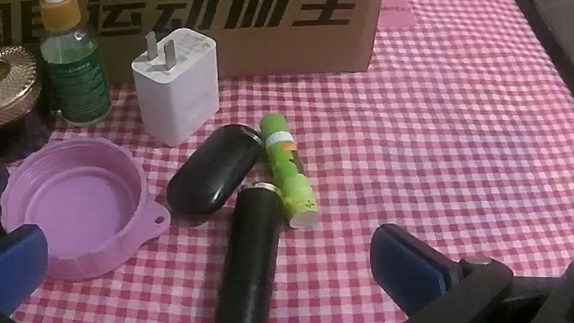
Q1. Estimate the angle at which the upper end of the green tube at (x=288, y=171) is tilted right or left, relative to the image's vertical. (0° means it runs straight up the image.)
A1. 20° left

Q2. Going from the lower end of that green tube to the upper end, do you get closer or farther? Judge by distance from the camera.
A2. farther

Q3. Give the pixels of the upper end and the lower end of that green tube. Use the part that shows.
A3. (x=267, y=114) and (x=308, y=227)

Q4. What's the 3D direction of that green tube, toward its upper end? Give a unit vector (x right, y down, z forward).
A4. (-0.28, -0.75, 0.59)

